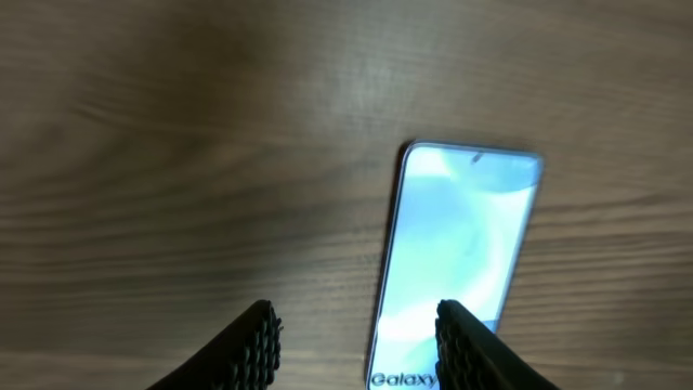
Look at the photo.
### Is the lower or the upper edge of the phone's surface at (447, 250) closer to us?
upper

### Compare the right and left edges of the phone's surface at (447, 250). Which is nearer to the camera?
left

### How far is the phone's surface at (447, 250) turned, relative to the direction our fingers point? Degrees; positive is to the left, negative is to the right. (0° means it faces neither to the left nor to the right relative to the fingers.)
-7

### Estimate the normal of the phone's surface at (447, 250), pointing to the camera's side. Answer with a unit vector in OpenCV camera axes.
[0.11, 0.31, -0.95]

